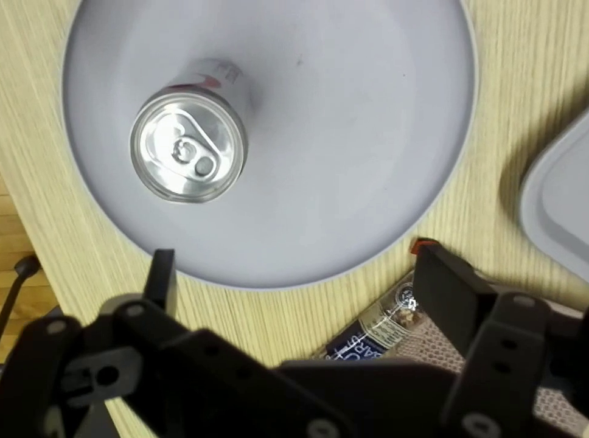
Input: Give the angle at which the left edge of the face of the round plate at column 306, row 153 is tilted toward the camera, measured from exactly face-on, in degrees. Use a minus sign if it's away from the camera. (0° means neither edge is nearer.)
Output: 7
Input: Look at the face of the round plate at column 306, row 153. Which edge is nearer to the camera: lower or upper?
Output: upper
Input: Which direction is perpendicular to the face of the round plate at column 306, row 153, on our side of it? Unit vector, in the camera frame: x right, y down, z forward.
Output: [0.08, 0.44, -0.89]
